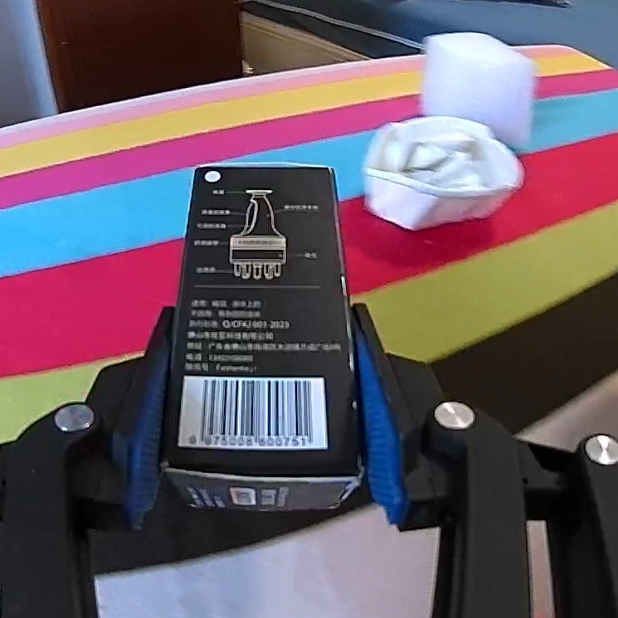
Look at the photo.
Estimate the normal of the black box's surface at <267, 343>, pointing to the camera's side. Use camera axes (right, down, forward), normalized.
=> x=0.07, y=-0.53, z=-0.85
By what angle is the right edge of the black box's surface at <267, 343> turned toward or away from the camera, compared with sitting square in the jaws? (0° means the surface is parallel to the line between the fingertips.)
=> 0 degrees
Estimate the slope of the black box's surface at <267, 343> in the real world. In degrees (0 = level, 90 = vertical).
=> 13 degrees
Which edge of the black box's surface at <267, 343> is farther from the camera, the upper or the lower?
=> Upper
